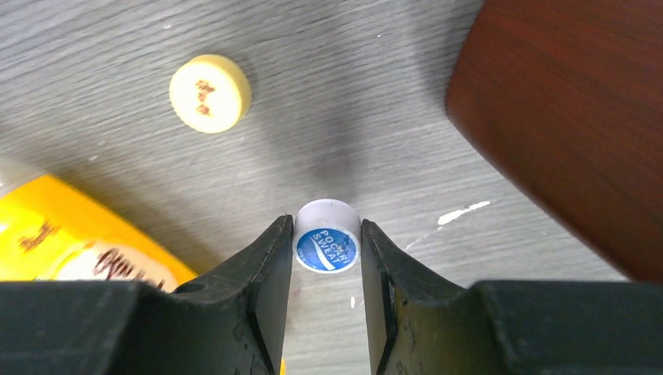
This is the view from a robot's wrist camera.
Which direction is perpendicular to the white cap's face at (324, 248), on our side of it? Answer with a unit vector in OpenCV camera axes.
(-0.03, 0.41, -0.91)
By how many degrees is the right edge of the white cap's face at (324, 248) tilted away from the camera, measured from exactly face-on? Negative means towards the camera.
-3
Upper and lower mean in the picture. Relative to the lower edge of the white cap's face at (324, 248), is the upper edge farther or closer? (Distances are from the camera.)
closer
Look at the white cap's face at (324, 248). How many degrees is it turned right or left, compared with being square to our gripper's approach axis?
2° left
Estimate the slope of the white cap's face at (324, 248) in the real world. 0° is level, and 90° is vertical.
8°
